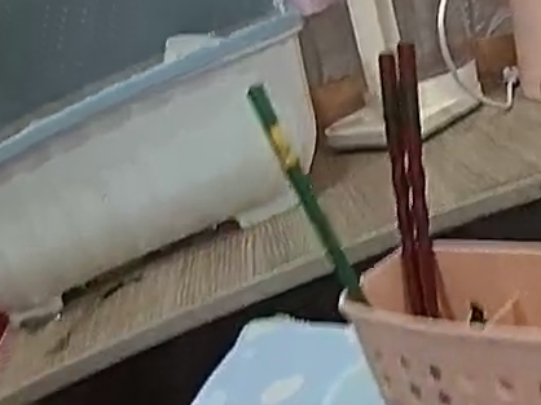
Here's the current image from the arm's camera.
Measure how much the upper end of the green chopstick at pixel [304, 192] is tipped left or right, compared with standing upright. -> 6° left.
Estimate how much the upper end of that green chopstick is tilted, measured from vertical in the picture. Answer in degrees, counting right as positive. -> -27
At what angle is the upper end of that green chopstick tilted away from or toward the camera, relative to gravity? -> 3° away from the camera.
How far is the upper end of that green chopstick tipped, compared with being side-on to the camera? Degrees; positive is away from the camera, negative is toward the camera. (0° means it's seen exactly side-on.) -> -12
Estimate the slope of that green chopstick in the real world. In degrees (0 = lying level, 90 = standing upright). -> 84°.
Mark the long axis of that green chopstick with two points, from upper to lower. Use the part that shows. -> [252, 85] and [359, 298]
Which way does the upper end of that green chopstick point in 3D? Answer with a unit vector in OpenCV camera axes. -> [-0.47, -0.86, -0.20]
